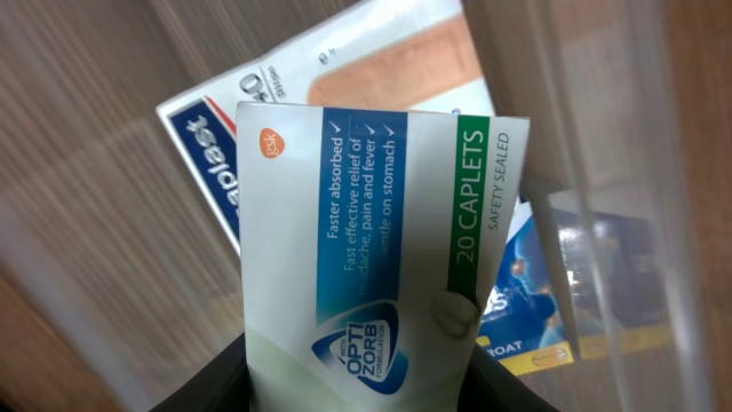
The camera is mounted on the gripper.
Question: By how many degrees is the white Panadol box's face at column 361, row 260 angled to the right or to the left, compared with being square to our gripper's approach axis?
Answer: 2 degrees to the left

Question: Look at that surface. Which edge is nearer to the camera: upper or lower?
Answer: the upper edge

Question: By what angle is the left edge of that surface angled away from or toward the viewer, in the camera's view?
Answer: 2 degrees away from the viewer

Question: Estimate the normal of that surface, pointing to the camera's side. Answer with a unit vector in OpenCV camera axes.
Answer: x=-0.03, y=0.17, z=-0.99

